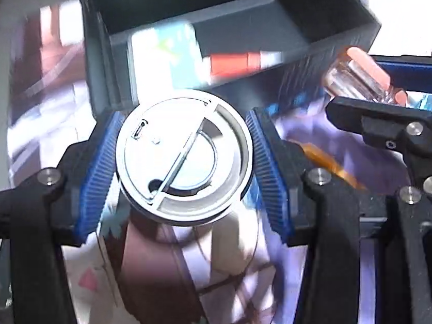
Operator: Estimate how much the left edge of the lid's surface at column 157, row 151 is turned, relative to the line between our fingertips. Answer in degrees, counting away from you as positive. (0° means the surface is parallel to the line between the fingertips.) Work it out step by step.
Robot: Normal (right, down, forward): x=0.13, y=-0.08, z=-0.99
Line between the fingertips: x=0.99, y=-0.02, z=0.11
Result: -1
